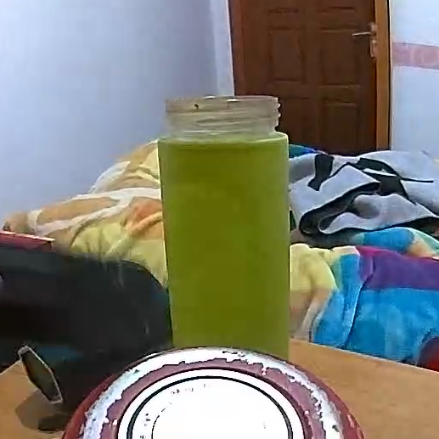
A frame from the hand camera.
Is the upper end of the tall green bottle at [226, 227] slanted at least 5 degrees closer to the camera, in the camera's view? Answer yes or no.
Yes.
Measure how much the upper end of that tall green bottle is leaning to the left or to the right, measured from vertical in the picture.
To the left by 2 degrees.
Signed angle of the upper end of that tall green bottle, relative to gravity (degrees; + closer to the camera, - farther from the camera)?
-2
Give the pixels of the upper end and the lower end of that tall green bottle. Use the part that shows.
[220, 95] and [230, 360]
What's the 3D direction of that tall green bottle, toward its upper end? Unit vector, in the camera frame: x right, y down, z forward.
[-0.04, -0.97, -0.24]
